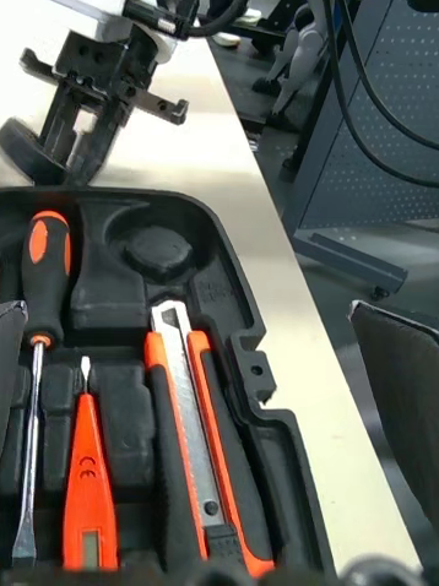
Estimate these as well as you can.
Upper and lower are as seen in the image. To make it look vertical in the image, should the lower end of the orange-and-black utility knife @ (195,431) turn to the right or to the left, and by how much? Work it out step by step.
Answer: Ends: lower (226,583); upper (167,300)
Result: Turn it to the left by 12°.
